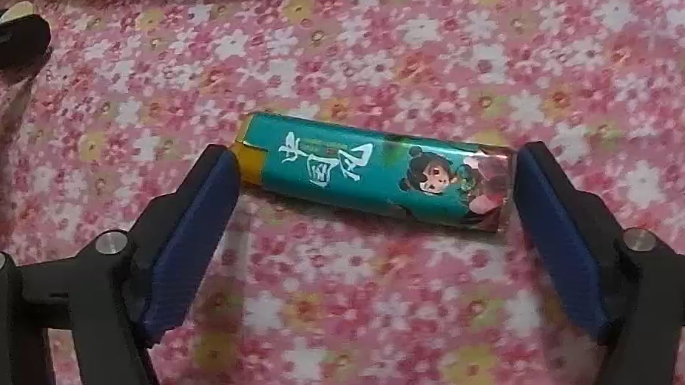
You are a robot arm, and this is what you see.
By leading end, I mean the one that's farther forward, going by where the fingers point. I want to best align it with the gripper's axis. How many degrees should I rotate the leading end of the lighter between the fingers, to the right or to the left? turn it 74° to the right
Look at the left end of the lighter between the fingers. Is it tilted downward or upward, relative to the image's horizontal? upward
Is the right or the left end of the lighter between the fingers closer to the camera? the right end
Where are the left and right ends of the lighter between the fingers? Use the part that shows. (233,143) and (510,194)
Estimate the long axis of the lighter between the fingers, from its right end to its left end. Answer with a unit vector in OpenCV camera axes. (-0.94, -0.20, 0.28)
